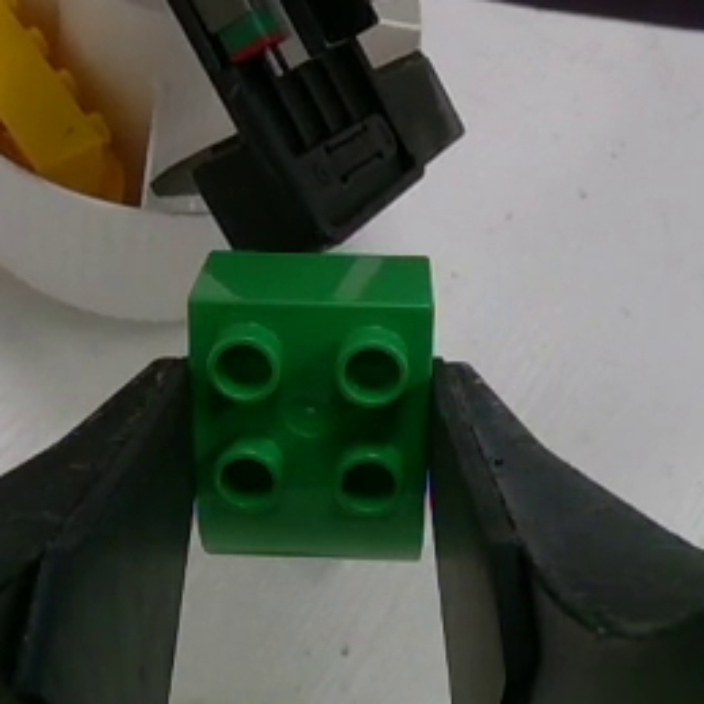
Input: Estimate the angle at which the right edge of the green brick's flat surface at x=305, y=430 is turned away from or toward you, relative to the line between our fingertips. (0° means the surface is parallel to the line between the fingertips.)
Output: 0°
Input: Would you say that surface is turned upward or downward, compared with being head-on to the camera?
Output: downward
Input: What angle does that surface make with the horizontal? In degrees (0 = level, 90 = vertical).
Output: 44°
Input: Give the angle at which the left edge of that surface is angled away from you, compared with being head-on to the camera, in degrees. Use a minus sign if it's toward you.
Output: 2
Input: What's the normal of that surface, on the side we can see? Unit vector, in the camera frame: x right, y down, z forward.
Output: x=0.00, y=0.35, z=-0.94
